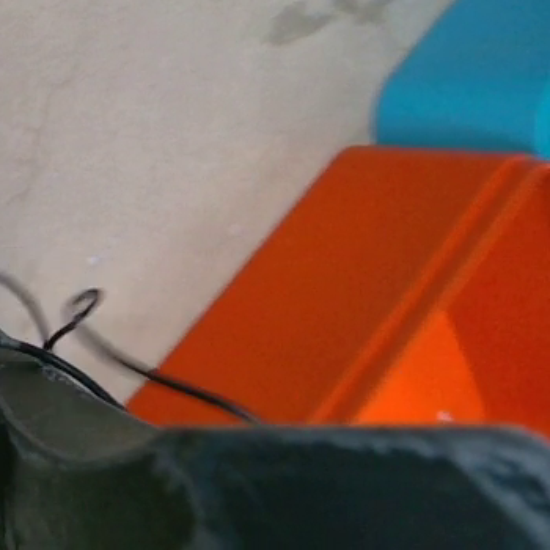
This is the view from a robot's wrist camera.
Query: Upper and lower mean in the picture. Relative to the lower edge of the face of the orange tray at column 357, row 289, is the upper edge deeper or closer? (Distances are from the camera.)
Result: deeper
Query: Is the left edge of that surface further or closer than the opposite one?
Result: further
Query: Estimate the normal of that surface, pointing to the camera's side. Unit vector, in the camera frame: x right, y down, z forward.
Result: x=-0.28, y=-0.67, z=-0.69
